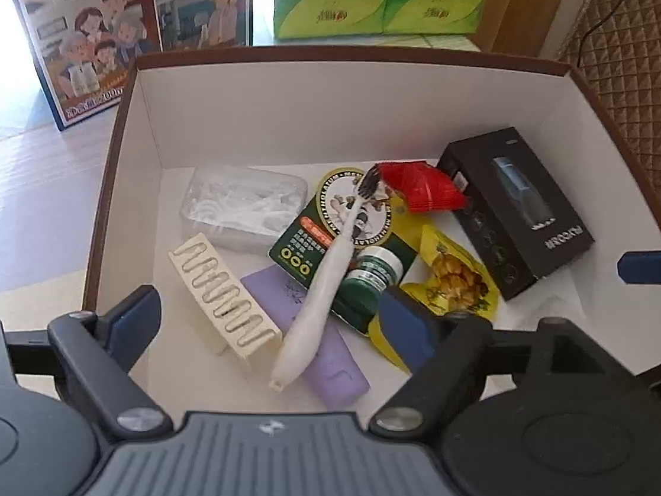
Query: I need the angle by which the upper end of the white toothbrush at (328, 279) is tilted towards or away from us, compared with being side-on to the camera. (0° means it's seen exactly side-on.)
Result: away from us by 39°
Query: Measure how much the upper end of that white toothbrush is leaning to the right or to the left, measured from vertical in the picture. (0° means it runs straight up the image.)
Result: to the right by 22°
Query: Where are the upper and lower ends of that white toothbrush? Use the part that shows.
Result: (372, 164) and (279, 391)
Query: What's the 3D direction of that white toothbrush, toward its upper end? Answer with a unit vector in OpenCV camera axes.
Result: [0.30, -0.71, 0.64]
